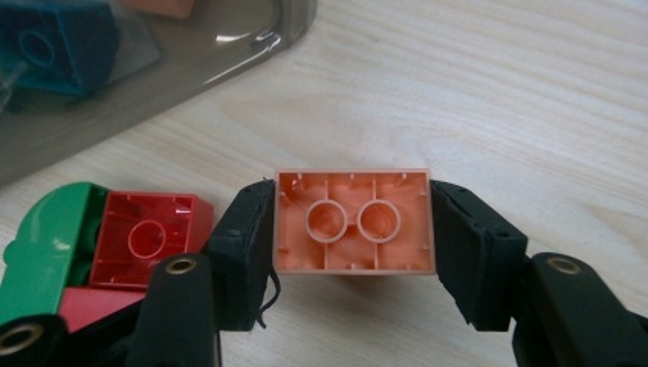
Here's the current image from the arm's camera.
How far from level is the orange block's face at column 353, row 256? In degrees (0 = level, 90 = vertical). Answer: 2 degrees
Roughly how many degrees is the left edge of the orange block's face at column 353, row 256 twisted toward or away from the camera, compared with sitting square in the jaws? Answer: away by 1 degree
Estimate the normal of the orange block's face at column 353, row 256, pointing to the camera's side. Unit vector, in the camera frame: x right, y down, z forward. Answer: (-0.01, -0.28, -0.96)
